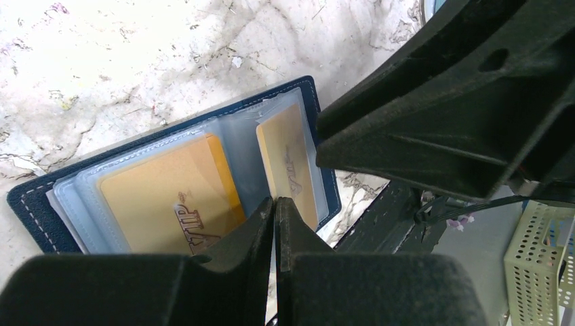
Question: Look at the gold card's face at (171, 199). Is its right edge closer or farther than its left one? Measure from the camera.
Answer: Farther.

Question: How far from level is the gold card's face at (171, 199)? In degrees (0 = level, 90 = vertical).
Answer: 2 deg.

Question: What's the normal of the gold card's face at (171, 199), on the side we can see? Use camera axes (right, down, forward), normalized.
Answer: (0.68, 0.06, -0.74)

